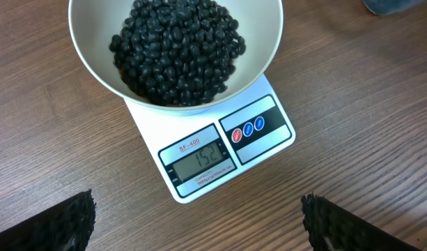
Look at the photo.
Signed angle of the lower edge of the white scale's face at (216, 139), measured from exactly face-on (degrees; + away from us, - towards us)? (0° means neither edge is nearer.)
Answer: -1
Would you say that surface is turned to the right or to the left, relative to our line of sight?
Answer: Right
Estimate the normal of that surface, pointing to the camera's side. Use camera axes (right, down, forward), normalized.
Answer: (0.14, -0.09, -0.99)
